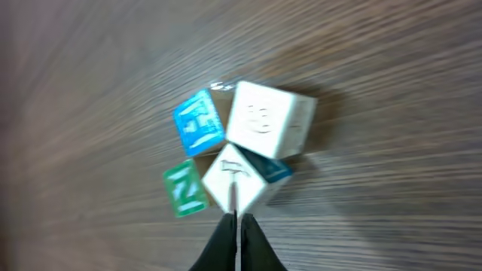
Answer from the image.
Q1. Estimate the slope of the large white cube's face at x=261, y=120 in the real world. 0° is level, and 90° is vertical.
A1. 1 degree

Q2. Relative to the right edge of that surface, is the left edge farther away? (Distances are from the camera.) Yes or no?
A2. yes

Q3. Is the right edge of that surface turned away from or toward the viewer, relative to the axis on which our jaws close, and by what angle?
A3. toward by 34 degrees

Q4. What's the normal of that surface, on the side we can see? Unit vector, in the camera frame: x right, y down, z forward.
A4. x=-0.56, y=0.06, z=-0.82

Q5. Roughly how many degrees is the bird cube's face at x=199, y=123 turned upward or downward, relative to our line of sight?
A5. down by 3 degrees

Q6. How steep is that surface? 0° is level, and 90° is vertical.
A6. 1 degree

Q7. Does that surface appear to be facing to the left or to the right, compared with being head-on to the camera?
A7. left

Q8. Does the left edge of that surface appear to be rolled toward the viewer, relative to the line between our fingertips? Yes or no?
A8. no

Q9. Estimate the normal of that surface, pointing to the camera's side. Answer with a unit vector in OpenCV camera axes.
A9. x=-0.56, y=0.07, z=-0.82

